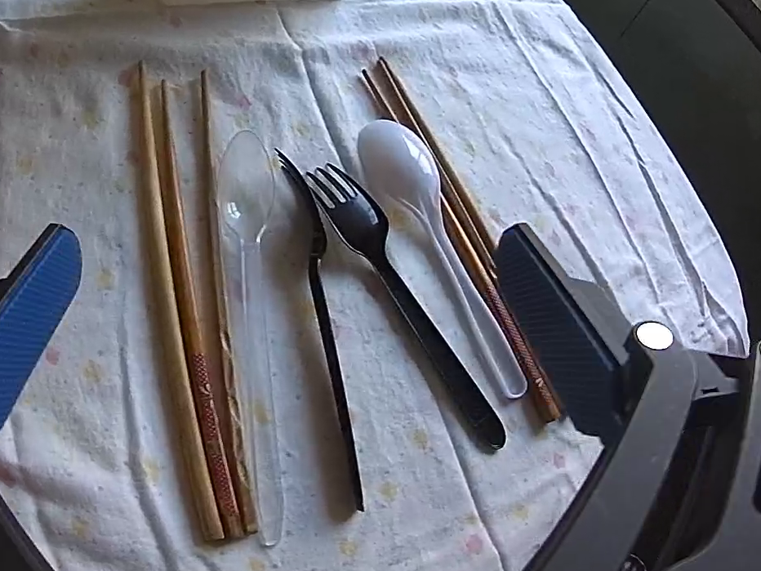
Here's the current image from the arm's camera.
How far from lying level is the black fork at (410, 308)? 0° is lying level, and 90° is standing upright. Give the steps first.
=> Ends: upper (321, 164); lower (499, 448)
Axis, lower to upper (right, down, forward): [-0.52, -0.85, 0.00]
Up: [0.35, -0.30, -0.89]
Result: 4°
